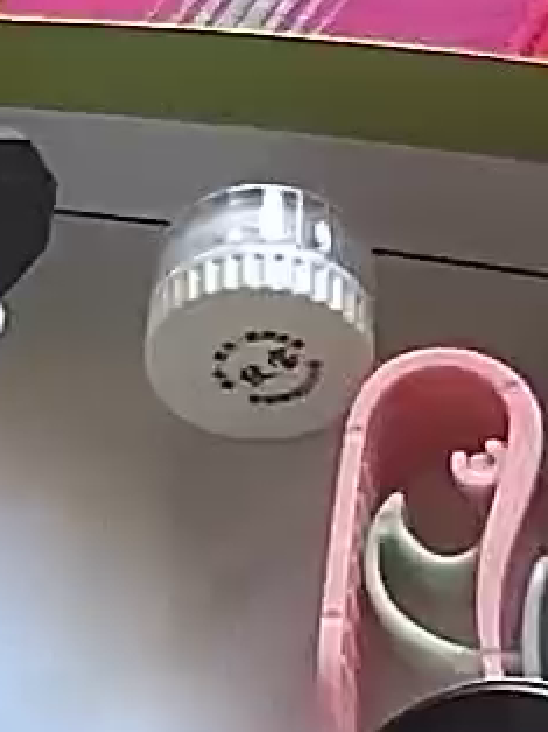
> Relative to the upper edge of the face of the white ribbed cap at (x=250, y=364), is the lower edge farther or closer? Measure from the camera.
Farther
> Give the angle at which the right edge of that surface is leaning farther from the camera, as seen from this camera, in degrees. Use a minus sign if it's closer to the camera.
-4
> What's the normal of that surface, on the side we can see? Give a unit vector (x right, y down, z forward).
[-0.03, 0.71, -0.70]
